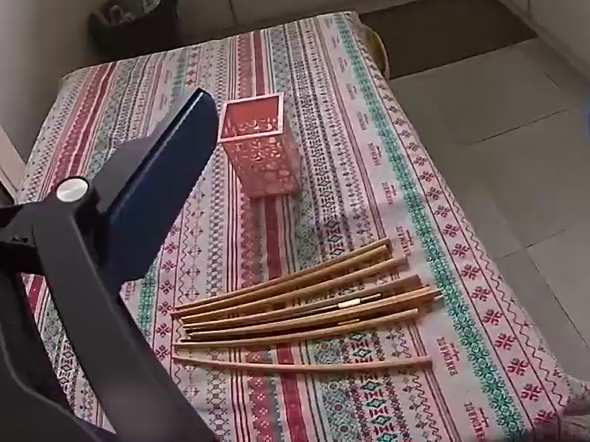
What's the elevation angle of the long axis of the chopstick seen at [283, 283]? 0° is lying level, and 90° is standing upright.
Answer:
1 degree.
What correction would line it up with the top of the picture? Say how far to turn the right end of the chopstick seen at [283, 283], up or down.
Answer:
Turn it 17 degrees down.
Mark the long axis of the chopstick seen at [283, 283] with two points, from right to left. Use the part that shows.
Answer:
[392, 243] and [171, 311]
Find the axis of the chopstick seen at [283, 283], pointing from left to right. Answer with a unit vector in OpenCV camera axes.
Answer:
x=0.93, y=-0.36, z=-0.06
